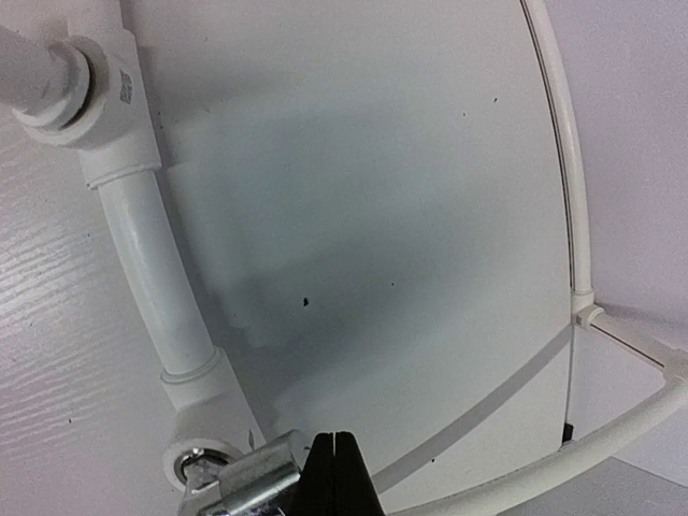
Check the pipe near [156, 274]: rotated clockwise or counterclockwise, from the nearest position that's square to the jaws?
Counterclockwise.
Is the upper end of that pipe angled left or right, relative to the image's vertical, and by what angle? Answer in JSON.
{"direction": "left", "degrees": 20}
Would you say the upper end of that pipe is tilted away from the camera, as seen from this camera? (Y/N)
N
